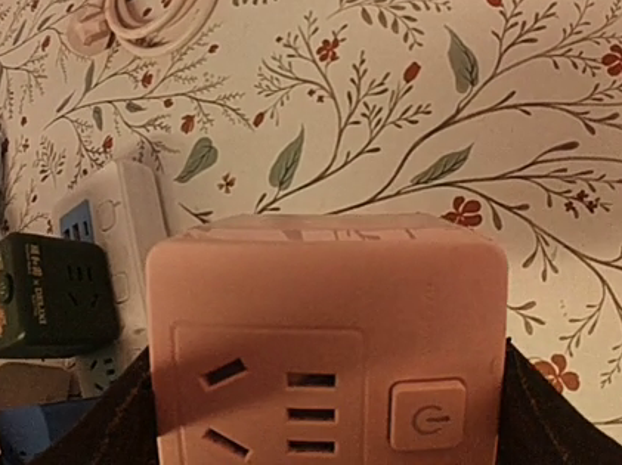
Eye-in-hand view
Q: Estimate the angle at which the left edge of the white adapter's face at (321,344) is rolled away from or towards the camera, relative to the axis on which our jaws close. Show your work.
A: Normal (right, down, forward): [-0.03, 0.09, -1.00]
Line between the fingertips: [1.00, -0.02, -0.03]
Result: 0°
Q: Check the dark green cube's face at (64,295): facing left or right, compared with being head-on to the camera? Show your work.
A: Normal (right, down, forward): [0.83, -0.32, -0.46]
Result: right
